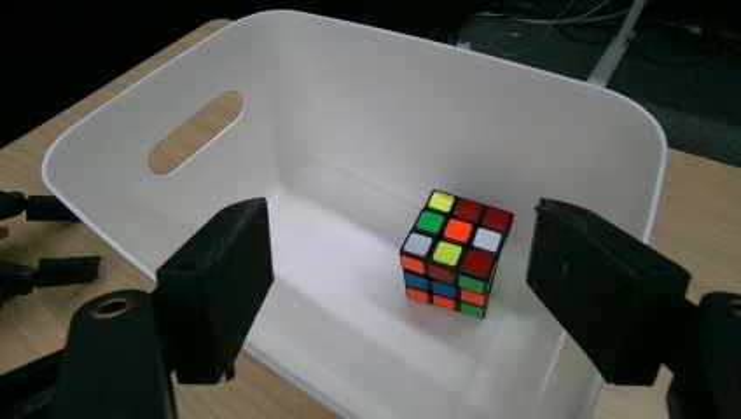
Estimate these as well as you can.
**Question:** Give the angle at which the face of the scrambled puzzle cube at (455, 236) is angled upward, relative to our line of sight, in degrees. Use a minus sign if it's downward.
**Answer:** 33

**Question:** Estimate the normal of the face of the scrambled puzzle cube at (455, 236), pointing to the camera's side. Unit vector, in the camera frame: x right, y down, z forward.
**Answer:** x=-0.14, y=-0.60, z=-0.79

